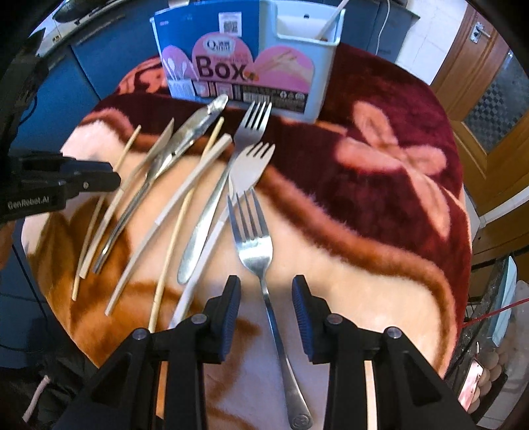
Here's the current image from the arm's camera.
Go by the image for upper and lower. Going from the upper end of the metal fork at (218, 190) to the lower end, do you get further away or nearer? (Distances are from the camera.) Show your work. Ends: lower (179, 284); upper (266, 101)
Axis, upper to lower (right, down, forward): [-0.32, 0.88, -0.35]
Result: nearer
